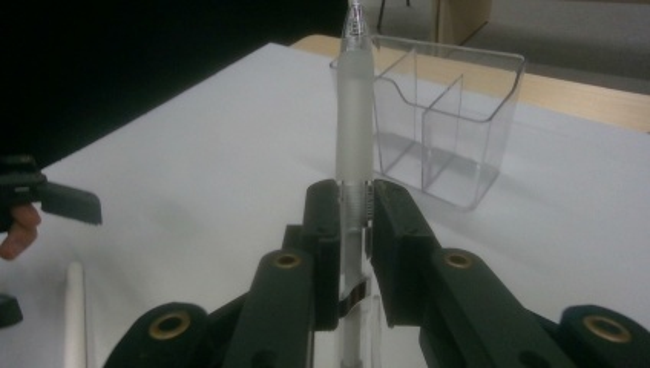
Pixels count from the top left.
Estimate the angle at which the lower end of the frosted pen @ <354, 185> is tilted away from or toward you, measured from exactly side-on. 0 degrees
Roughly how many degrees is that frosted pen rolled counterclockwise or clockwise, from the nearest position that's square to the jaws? 1 degree clockwise
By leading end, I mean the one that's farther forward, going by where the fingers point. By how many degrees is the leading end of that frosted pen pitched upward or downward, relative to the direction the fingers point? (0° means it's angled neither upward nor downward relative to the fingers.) 73 degrees upward
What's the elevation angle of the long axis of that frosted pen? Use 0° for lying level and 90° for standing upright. 44 degrees
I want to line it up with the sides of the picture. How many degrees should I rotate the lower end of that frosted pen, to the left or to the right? turn it 2 degrees to the right
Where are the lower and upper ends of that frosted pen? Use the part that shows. <348, 367> and <359, 3>
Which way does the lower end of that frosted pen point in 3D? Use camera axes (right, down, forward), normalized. x=-0.03, y=1.00, z=0.00
